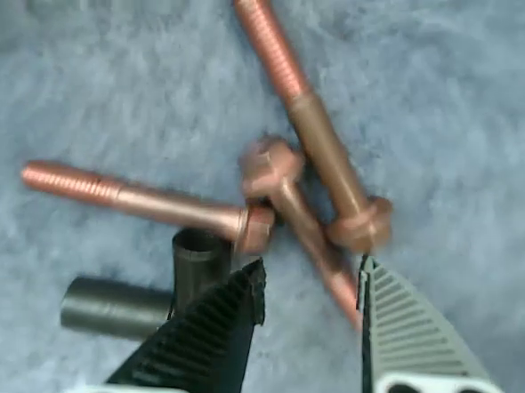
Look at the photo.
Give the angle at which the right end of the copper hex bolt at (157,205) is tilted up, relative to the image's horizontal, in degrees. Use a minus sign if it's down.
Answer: -14
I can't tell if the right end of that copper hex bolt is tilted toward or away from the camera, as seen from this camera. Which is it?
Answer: Toward the camera
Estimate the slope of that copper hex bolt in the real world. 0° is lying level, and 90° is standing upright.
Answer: 4°
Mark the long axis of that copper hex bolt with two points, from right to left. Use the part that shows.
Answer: (270,234) and (22,170)
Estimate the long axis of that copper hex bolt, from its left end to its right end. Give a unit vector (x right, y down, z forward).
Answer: [0.97, 0.25, -0.07]
